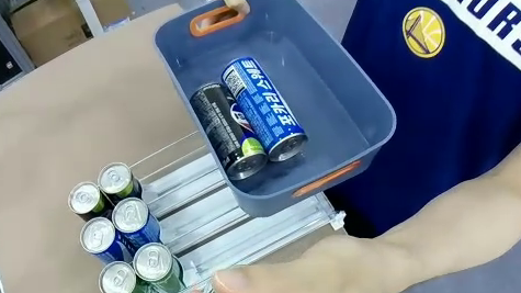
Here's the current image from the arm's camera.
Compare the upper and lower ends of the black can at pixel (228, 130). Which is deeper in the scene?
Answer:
Upper
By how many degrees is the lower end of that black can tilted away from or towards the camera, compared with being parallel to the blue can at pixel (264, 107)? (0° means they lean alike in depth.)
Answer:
1 degree away
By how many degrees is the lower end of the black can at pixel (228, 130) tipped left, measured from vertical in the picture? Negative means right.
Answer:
-29
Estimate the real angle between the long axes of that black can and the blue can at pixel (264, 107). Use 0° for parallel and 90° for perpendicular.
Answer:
2 degrees
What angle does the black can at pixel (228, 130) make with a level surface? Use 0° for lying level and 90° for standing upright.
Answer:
1 degree
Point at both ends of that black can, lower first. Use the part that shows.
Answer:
(252, 174) and (202, 86)
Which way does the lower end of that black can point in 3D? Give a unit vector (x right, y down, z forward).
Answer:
x=0.44, y=0.78, z=-0.45
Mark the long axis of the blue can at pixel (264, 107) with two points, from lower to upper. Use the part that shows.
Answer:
(293, 155) and (234, 60)
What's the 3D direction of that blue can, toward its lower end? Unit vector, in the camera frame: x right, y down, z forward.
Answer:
x=0.42, y=0.78, z=-0.47
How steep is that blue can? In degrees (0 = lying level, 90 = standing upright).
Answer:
0 degrees
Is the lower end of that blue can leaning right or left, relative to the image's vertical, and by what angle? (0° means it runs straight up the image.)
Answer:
32 degrees right
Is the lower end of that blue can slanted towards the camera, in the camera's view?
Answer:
Yes
